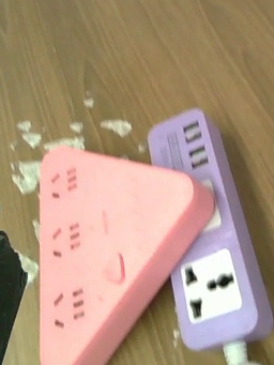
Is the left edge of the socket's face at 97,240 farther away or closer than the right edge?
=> Farther away
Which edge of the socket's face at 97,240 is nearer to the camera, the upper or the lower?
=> The lower edge
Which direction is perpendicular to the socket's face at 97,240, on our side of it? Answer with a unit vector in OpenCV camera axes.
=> [-0.53, -0.32, -0.79]
